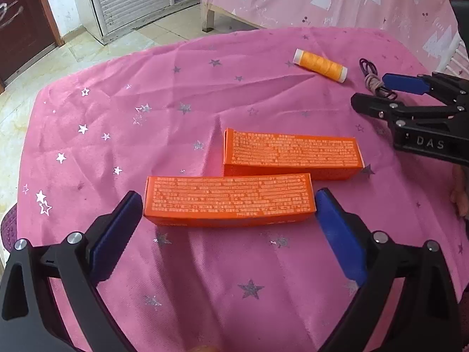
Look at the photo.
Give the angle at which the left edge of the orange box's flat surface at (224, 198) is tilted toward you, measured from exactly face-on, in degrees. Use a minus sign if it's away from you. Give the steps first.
Normal (right, down, forward): [0.05, -0.36, -0.93]
Result: 0

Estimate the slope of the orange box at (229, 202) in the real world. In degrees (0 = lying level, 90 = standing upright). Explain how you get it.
Ends: right (315, 198); left (143, 199)
Axis, left to right (right, down, forward): [1.00, -0.01, 0.06]
Up: [0.07, -0.41, -0.91]
Result: 1°

